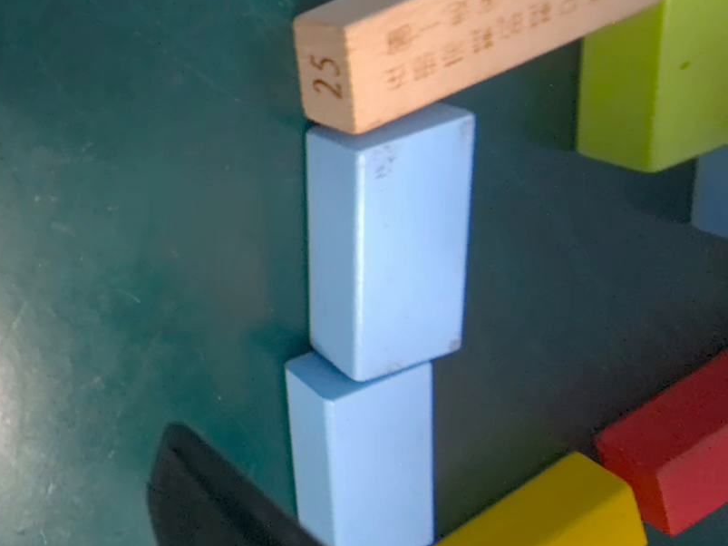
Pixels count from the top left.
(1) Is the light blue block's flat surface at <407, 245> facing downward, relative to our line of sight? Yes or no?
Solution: yes
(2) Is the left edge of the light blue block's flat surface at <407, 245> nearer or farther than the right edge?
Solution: nearer
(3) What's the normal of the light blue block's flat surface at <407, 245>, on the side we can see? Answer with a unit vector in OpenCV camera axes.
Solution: [0.68, 0.47, -0.57]
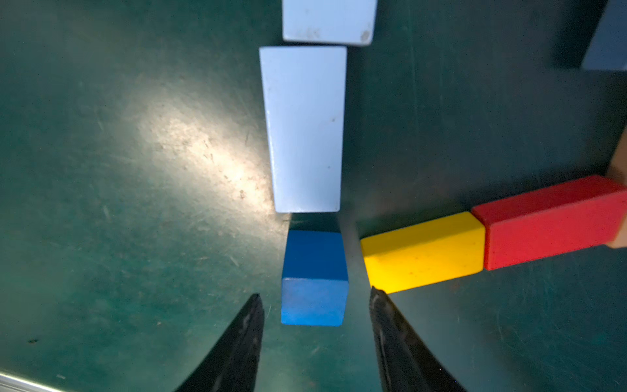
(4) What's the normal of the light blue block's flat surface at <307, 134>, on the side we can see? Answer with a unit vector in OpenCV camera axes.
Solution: [0.04, 0.44, -0.90]
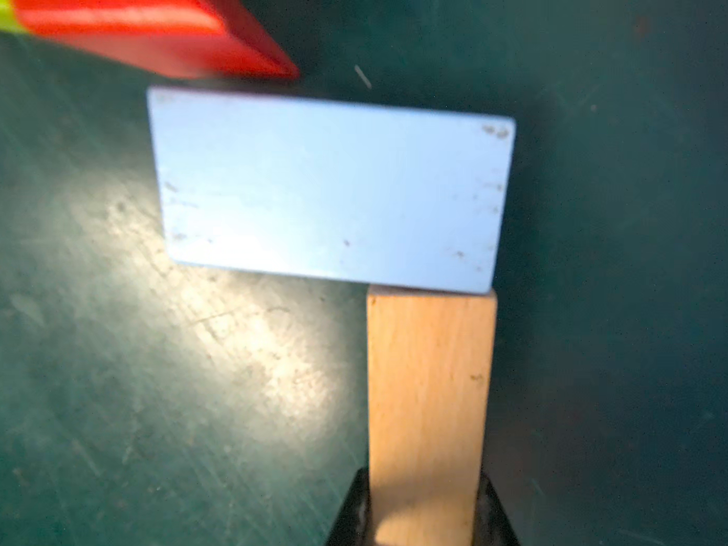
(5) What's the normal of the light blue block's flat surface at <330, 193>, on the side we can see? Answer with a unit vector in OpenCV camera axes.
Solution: [-0.14, 0.23, -0.96]
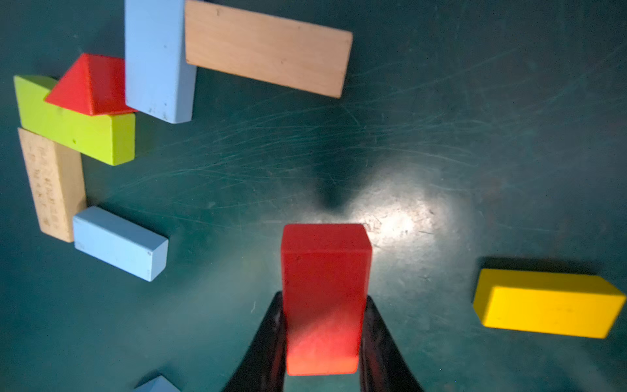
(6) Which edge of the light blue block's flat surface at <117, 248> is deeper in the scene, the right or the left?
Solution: left
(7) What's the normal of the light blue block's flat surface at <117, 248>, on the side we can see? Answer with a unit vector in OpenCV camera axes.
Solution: [-0.14, 0.32, -0.94]
